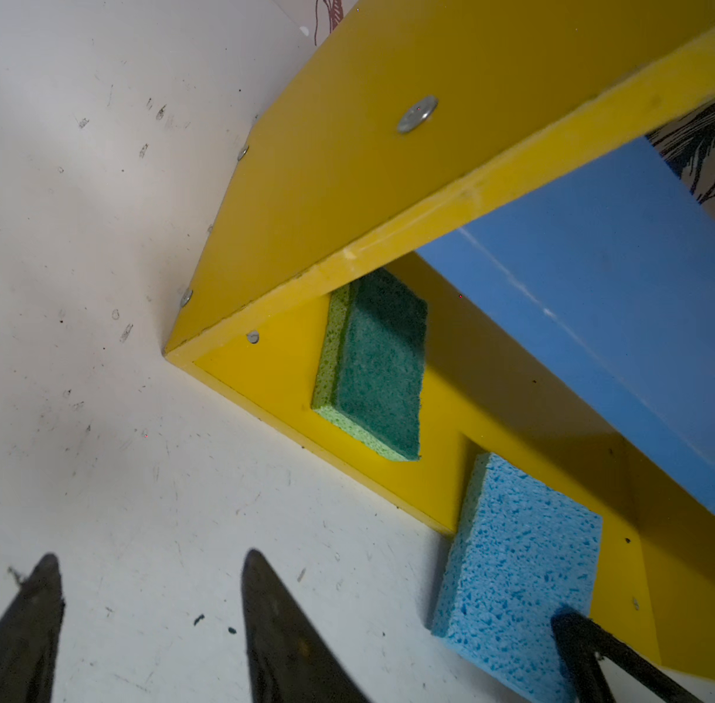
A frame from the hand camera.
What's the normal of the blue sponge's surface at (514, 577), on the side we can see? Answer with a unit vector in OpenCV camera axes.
x=0.55, y=-0.35, z=-0.76

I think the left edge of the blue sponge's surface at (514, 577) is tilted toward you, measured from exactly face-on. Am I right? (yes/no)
yes

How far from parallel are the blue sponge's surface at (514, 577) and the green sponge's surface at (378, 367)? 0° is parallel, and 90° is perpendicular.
18°

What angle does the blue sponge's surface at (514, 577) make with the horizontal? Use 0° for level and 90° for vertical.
18°

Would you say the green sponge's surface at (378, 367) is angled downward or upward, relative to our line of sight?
up

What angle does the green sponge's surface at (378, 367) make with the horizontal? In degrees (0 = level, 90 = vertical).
2°

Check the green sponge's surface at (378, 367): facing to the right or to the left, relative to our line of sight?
right

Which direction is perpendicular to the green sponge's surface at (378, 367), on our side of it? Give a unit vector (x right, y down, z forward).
x=0.78, y=-0.24, z=-0.58

